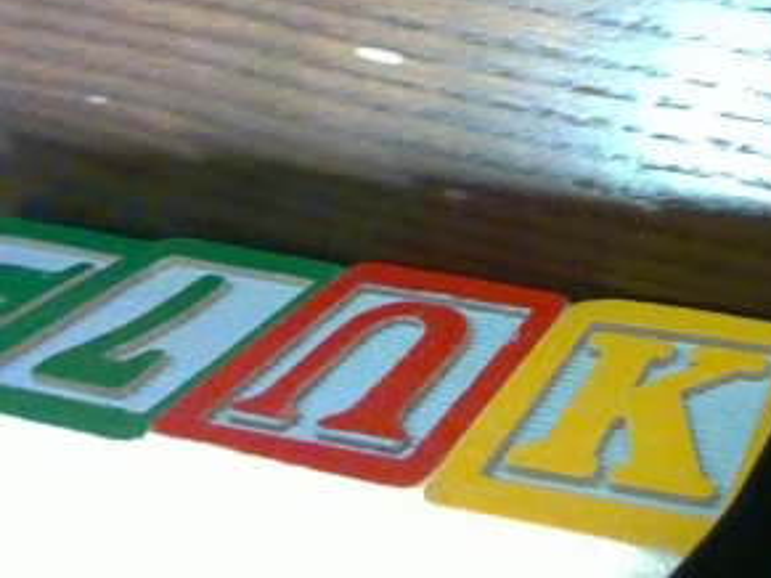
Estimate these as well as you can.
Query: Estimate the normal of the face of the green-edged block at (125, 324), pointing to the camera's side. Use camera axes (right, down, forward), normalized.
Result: x=-0.28, y=-0.79, z=-0.55
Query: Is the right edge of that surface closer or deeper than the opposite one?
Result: closer
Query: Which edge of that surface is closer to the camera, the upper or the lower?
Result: lower
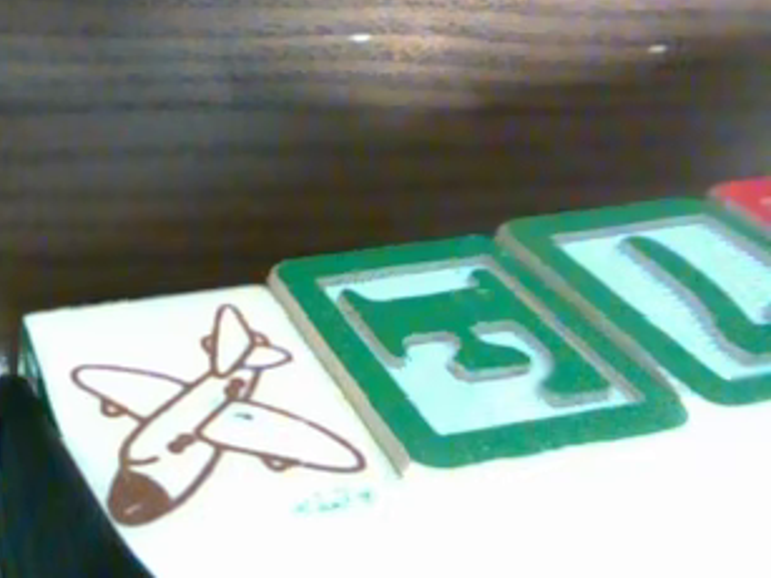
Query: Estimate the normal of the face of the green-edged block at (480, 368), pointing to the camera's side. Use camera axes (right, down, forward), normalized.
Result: x=0.31, y=-0.64, z=-0.70
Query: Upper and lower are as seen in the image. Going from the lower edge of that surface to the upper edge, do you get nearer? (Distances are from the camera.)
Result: no
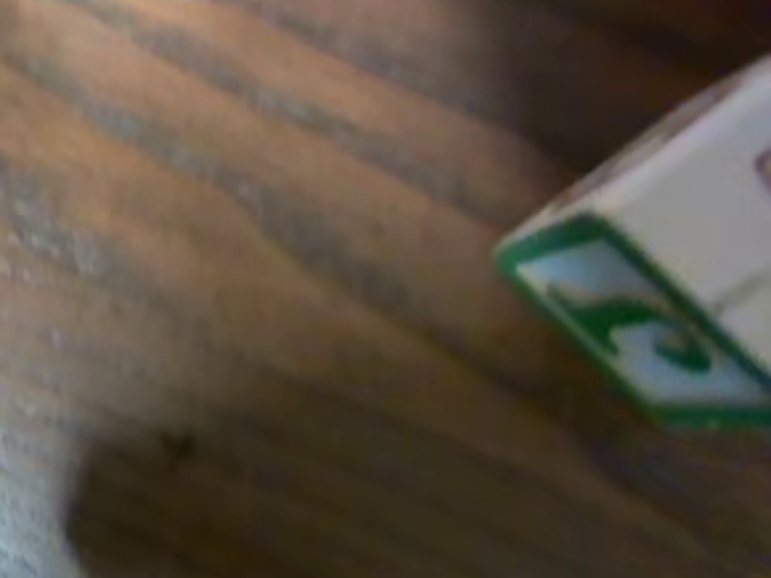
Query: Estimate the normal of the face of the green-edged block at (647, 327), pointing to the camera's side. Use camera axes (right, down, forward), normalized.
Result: x=-0.74, y=0.62, z=-0.26
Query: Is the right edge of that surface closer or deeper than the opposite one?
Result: closer
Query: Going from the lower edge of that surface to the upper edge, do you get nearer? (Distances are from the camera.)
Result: yes
